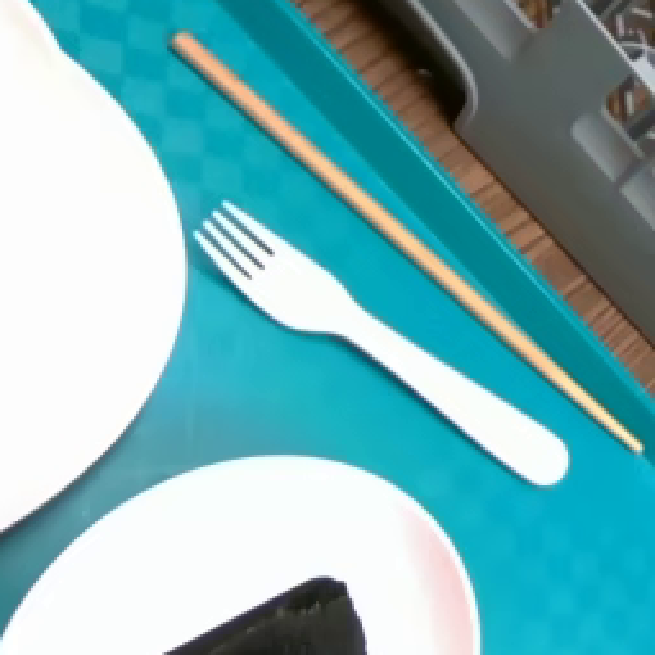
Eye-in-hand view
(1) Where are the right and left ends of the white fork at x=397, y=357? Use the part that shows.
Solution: x=566, y=472 and x=202, y=224
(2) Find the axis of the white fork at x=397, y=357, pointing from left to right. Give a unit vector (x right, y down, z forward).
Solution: (0.80, 0.60, 0.03)
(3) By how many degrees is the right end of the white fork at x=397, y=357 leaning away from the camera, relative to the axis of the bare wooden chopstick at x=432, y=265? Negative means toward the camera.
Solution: 2
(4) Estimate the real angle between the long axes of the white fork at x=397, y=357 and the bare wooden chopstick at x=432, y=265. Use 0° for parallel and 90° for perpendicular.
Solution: 6°
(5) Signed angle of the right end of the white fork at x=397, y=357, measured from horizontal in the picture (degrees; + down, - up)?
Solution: 34
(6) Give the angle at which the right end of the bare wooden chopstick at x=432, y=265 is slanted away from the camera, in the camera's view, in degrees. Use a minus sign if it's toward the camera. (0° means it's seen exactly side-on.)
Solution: 2
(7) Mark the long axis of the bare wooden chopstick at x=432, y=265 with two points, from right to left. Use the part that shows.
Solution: x=641, y=450 and x=176, y=36
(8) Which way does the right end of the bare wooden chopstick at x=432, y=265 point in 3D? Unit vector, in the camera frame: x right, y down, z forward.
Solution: (0.74, 0.67, 0.00)
